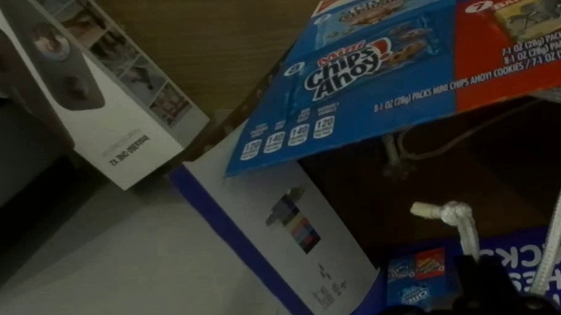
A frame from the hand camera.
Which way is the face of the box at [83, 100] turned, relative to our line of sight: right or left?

left

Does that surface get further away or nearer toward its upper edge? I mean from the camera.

nearer

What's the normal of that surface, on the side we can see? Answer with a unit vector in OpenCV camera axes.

[-0.31, 0.56, -0.77]

